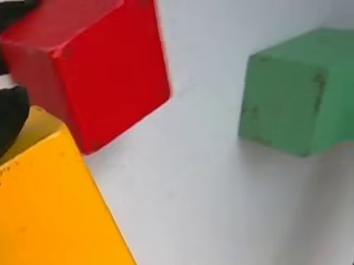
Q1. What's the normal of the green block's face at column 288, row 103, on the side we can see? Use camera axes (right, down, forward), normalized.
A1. [-0.74, 0.26, -0.62]

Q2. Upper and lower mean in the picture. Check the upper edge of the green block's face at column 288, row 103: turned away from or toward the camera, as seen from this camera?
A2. Toward.

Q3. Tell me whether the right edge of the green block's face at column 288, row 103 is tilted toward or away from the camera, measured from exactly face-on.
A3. Toward.

